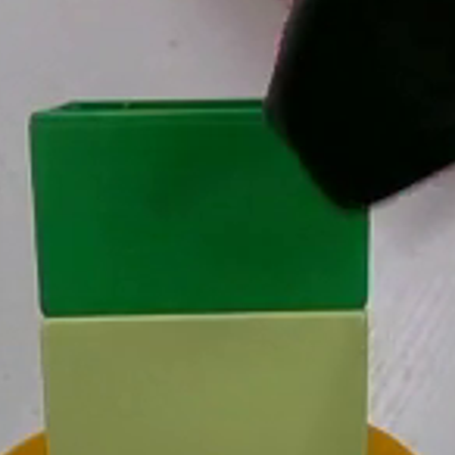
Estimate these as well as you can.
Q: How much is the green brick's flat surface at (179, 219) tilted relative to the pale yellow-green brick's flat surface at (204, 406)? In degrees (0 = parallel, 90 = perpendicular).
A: 4°.
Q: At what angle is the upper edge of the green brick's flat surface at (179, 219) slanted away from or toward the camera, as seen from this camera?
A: 1° toward.
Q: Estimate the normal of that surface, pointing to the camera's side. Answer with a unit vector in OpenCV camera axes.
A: [0.02, 0.03, -1.00]
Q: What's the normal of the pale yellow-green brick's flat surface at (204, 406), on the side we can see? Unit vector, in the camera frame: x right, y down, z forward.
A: [0.02, 0.10, -0.99]
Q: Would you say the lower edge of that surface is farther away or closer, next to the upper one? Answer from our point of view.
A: Farther away.
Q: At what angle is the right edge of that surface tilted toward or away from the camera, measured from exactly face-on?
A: 0°.
